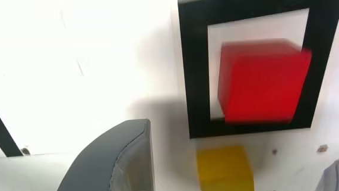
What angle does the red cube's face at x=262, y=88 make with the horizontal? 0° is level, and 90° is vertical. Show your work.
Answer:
Normal (right, down, forward): (-0.01, 0.42, -0.91)
Up: (-0.02, 0.40, -0.92)
Result: 1°
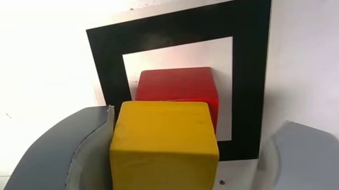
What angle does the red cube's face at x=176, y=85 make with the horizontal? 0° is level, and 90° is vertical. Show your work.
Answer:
Normal (right, down, forward): (-0.04, -0.89, -0.46)
Up: (0.00, 0.46, -0.89)
Result: 90°
